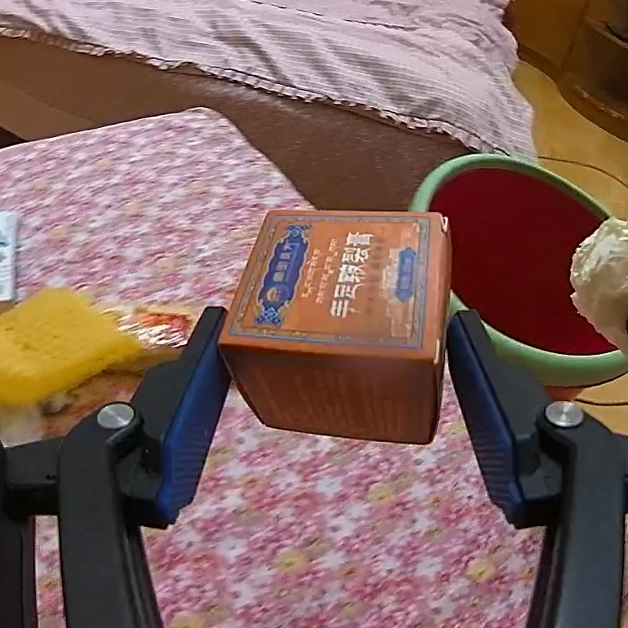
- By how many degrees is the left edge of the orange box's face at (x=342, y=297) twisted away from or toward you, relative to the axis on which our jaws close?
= Away from me by 8°.
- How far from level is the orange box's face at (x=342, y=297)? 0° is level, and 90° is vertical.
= 17°.
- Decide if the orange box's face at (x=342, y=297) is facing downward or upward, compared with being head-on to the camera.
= Upward.
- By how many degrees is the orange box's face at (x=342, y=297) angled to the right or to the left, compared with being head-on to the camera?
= To the left by 9°.
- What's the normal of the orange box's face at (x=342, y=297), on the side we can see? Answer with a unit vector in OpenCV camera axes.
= [-0.17, -0.56, -0.81]
